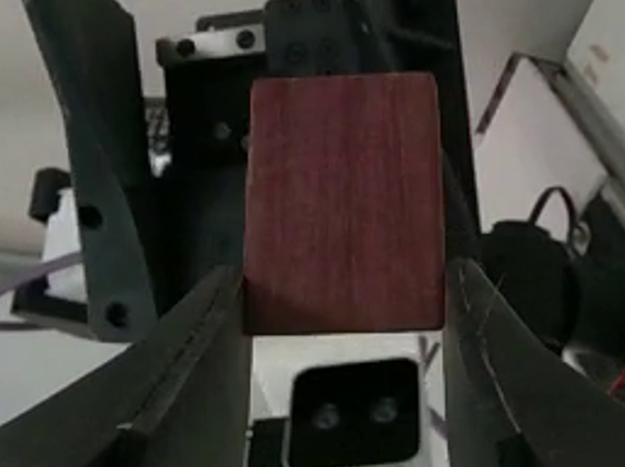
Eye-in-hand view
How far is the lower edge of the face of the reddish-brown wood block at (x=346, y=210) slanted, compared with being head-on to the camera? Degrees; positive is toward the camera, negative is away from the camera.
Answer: 17
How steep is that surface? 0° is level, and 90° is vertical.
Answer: 62°
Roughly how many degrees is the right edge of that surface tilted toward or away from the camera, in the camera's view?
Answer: 7° toward the camera
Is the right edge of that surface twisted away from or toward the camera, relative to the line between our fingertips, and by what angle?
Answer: 4° toward the camera
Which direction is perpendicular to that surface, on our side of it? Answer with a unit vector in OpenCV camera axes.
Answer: x=-0.15, y=-0.27, z=-0.95
